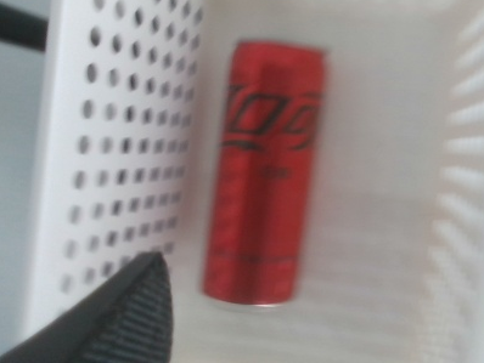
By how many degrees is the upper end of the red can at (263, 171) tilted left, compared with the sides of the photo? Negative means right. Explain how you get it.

Ends: upper (280, 43); lower (246, 304)
Result: -7

